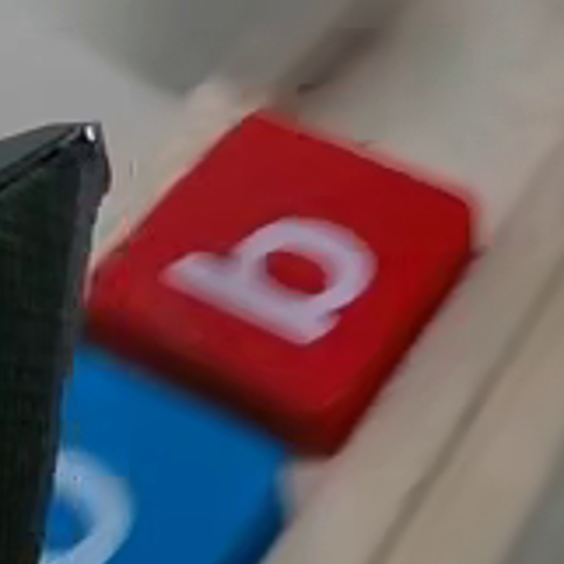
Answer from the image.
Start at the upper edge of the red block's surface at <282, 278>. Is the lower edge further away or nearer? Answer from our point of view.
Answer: nearer
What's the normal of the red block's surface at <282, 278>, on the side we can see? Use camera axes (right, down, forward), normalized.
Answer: (-0.06, -0.64, -0.77)
